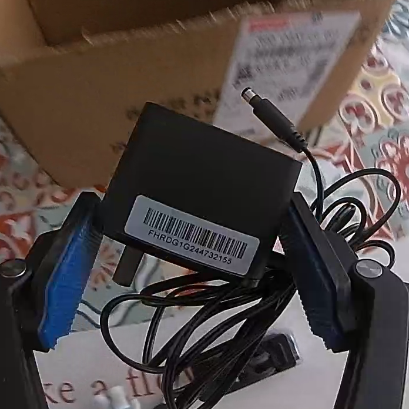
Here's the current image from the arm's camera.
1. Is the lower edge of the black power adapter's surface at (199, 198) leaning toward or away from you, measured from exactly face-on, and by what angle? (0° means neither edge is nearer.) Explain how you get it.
Normal (right, down, forward): x=0.11, y=-0.05, z=-0.99
Result: toward by 4 deg
